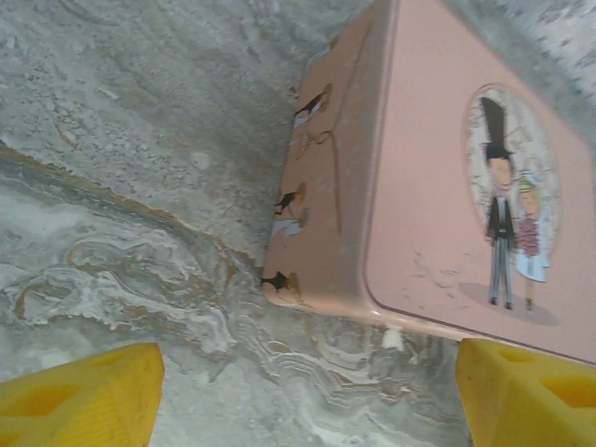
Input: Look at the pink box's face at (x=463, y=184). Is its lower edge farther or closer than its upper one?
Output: closer
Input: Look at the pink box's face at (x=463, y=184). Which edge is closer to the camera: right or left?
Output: the left edge
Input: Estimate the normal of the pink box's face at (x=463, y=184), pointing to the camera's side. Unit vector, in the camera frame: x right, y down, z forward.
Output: [0.54, -0.14, -0.83]
